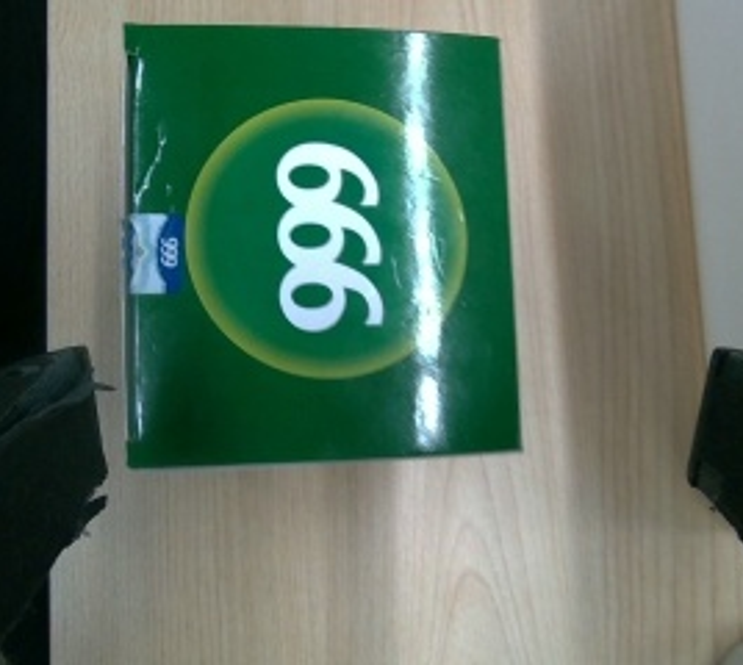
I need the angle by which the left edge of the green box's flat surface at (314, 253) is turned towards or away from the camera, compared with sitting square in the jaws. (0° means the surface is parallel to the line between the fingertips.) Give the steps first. Normal (right, down, forward): [0.18, -0.06, -0.98]
Line between the fingertips: [1.00, 0.01, 0.05]
Result: 8° towards
